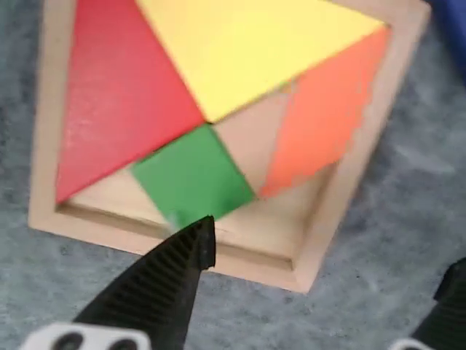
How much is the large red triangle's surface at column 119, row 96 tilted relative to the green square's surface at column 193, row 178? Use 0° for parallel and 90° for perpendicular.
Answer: 5°
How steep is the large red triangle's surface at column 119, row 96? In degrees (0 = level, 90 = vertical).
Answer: 5°
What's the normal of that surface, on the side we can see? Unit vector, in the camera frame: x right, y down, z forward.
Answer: x=-0.02, y=0.30, z=-0.95
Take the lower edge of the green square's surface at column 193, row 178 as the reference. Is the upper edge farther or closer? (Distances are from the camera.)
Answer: Closer
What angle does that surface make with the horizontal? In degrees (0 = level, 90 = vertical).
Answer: 2°
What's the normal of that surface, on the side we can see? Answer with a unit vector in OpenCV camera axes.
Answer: x=0.03, y=0.37, z=-0.93
